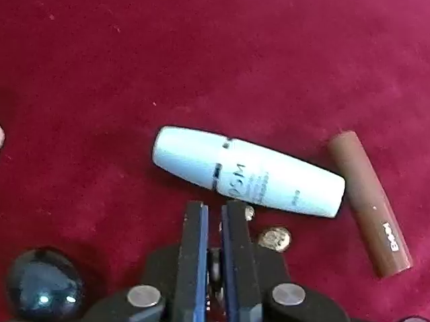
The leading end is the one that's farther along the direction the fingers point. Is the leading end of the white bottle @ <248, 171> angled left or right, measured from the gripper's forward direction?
left
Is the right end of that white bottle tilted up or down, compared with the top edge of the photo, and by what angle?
18 deg down
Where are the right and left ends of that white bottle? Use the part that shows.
<340, 201> and <155, 140>
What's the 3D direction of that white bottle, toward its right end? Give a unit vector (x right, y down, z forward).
x=0.94, y=0.32, z=-0.14
